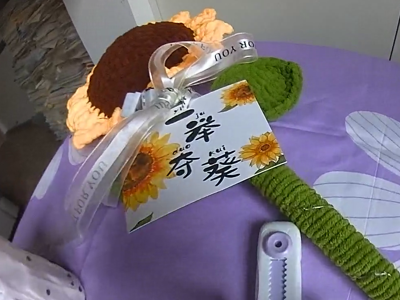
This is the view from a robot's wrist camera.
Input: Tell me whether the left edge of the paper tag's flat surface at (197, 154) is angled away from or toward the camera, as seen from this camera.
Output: Away
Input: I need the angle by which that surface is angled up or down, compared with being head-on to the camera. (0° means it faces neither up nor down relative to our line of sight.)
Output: 36 deg up
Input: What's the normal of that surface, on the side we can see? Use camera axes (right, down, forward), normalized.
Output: x=-0.35, y=-0.56, z=-0.75
